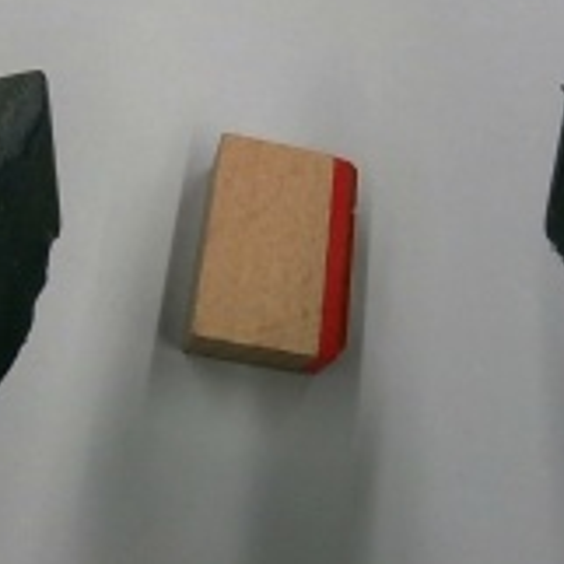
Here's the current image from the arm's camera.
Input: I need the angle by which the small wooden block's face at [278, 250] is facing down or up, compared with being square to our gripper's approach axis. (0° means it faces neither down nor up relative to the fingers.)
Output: Up by 43 deg.
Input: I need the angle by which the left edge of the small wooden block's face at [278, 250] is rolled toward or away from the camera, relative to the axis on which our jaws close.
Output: Toward by 10 deg.
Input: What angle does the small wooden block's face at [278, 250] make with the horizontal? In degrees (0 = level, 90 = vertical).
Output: 1 deg.
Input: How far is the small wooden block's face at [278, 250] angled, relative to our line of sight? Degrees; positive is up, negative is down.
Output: 18
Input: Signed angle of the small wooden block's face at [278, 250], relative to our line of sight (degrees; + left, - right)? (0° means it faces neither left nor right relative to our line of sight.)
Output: -12
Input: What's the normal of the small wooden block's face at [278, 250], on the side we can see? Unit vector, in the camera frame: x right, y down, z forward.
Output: x=0.21, y=-0.27, z=-0.94
